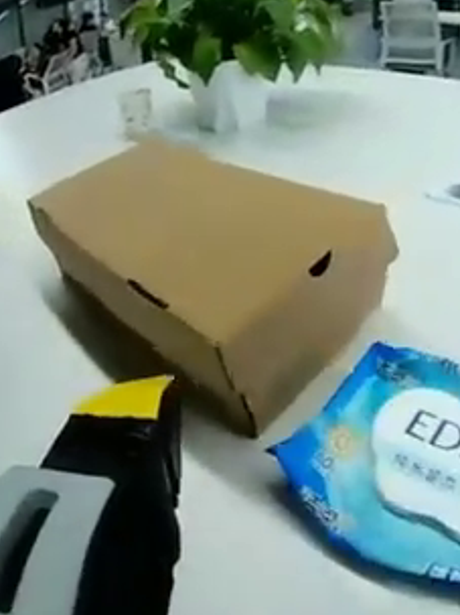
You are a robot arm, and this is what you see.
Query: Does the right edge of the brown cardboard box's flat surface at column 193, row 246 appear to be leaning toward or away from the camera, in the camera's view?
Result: toward the camera
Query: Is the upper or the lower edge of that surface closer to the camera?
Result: the lower edge
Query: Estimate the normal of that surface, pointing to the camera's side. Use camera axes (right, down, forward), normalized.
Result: x=-0.20, y=-0.72, z=-0.67
